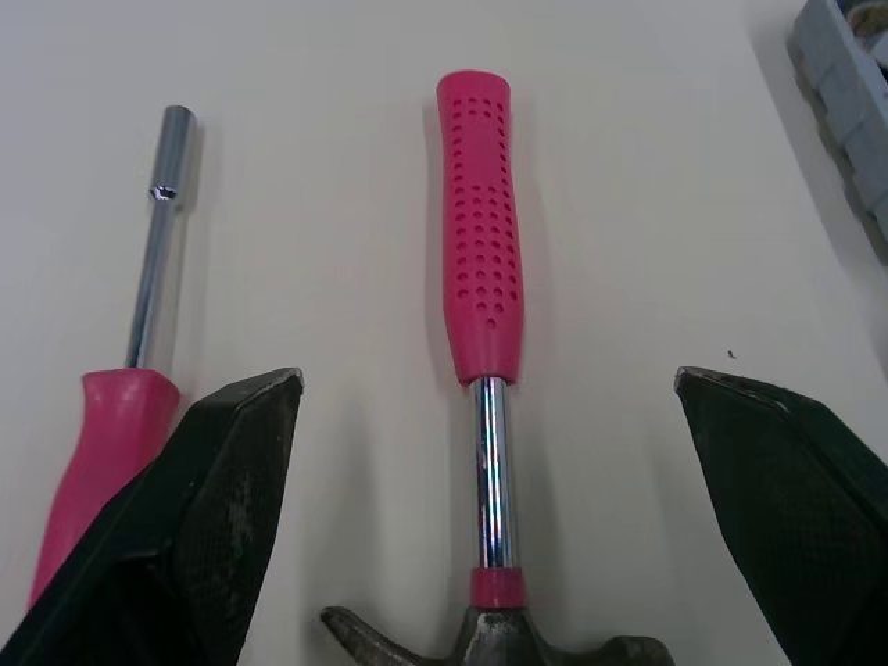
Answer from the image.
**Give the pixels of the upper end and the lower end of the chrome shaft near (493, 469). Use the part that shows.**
(488, 377) and (499, 567)

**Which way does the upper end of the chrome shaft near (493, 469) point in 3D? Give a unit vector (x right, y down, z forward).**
x=-0.03, y=-0.94, z=0.34

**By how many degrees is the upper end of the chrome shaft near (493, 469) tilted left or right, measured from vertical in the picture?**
3 degrees left.

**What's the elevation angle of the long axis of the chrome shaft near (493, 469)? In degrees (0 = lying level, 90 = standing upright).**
4 degrees.

